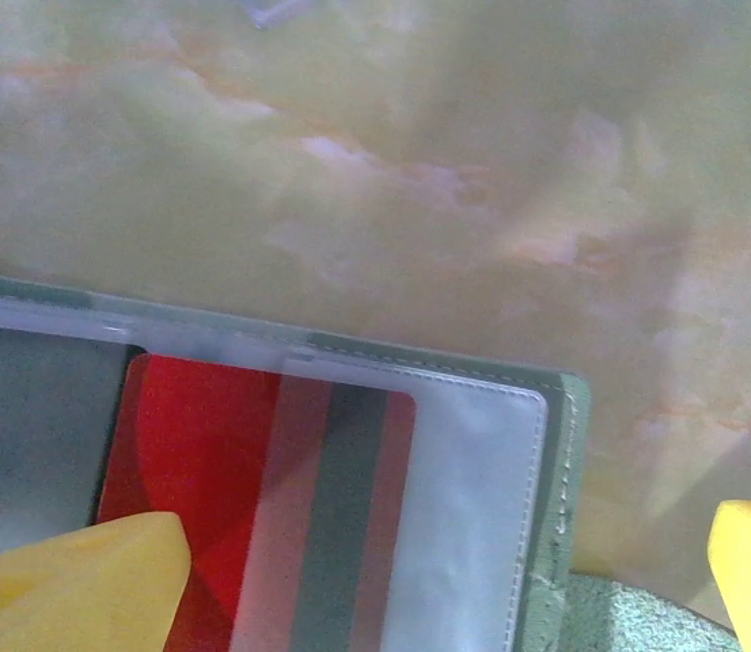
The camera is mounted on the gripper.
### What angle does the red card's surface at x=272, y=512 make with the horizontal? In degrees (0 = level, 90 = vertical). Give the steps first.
Normal (right, down, forward): [-0.02, -0.07, -1.00]
Up: [0.00, -0.10, -1.00]
Result: 2 degrees.

